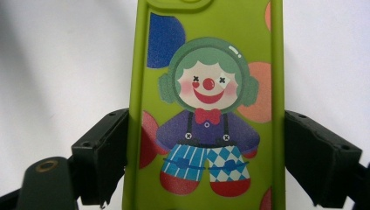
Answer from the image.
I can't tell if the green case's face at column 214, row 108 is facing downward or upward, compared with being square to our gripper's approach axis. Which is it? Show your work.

Normal (right, down, forward): [-0.03, -0.07, -1.00]
Fingers: [0.00, -0.31, 0.95]
Result: Up.

